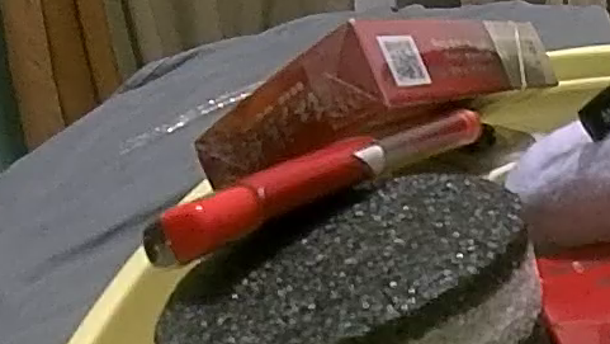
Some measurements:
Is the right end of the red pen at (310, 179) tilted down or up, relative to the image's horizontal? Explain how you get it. Ends: right (482, 125); left (145, 251)
Result: Up
